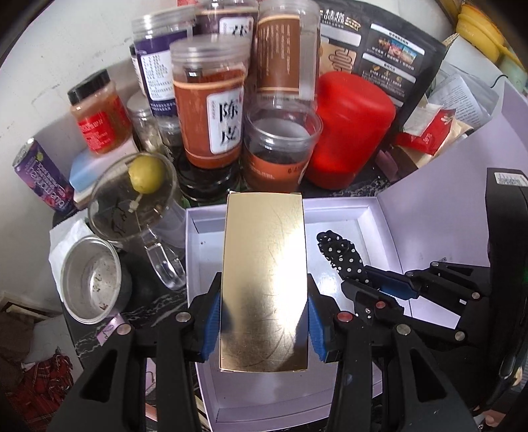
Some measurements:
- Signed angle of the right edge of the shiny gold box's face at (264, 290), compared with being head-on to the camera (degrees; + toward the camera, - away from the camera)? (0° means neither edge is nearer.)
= -4
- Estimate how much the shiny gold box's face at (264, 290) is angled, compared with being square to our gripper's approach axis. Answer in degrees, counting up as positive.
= 34
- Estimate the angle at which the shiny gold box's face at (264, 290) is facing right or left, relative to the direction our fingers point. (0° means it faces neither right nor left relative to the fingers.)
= 3 deg right.
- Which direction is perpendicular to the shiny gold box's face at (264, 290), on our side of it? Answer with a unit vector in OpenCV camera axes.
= x=0.06, y=-0.36, z=-0.93
